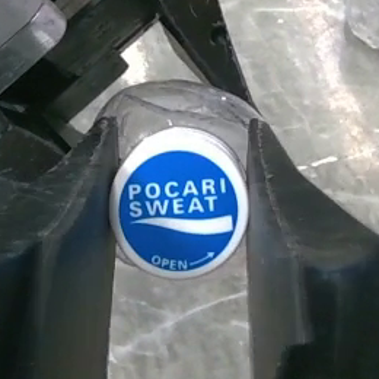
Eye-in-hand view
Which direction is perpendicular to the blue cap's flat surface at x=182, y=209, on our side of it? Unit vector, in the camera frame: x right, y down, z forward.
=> (-0.07, 0.17, -0.98)
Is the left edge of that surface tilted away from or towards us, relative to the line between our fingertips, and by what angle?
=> away from us by 2°
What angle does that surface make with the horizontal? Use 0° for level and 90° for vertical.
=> 18°
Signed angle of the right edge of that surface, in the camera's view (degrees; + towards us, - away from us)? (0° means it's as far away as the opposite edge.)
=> 5
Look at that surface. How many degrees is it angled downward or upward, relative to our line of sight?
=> downward by 12°
